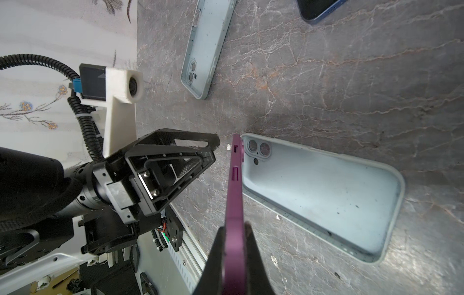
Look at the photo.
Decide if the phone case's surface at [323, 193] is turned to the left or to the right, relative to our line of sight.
left
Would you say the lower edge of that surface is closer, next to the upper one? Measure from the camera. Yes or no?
no
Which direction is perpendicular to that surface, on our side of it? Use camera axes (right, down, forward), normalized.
[-0.72, 0.12, -0.68]
